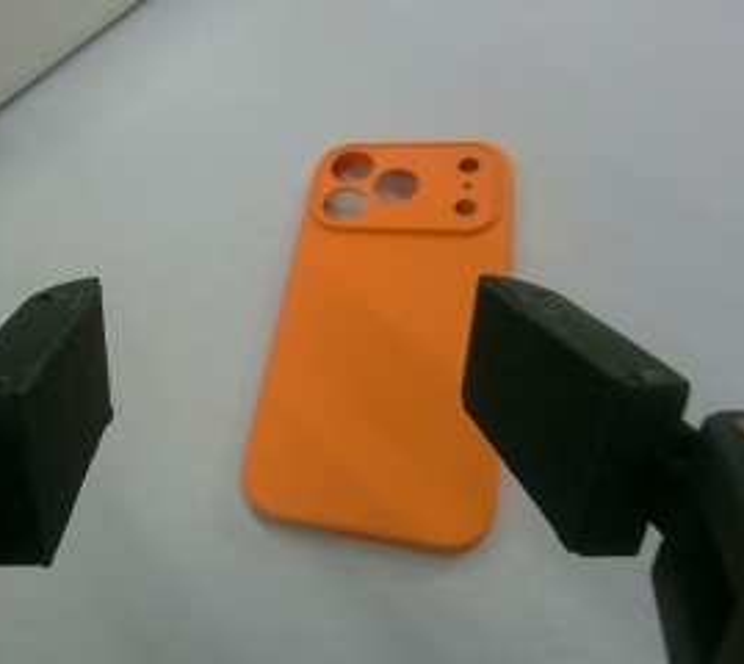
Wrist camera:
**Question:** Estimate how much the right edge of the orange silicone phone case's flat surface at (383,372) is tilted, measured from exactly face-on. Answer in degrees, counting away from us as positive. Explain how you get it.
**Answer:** Normal (right, down, forward): [-0.07, -0.47, -0.88]
Result: -3

